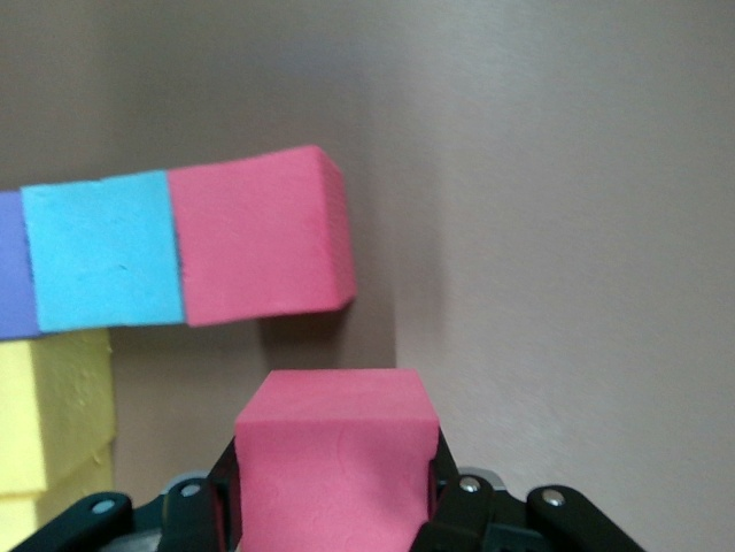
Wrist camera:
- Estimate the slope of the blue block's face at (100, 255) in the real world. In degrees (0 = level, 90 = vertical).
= 1 degree.
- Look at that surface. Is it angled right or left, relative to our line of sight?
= Left.
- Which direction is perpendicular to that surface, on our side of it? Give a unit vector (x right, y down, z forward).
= x=-0.08, y=0.03, z=-1.00
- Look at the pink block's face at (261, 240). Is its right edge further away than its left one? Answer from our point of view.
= No.
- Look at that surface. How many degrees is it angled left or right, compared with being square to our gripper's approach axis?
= 6 degrees left.
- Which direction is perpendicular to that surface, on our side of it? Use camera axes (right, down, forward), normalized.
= x=-0.10, y=0.02, z=-1.00
